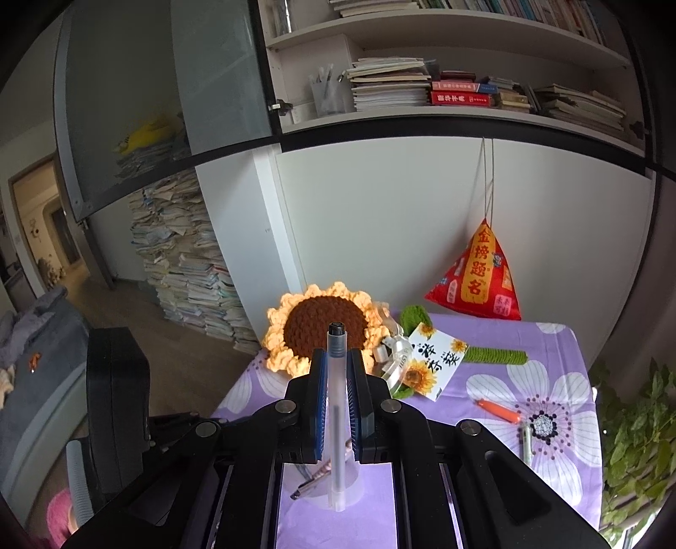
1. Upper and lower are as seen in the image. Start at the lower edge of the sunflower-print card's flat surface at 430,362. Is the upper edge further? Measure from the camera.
yes
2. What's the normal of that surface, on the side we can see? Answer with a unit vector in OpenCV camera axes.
(-0.14, -0.78, -0.61)
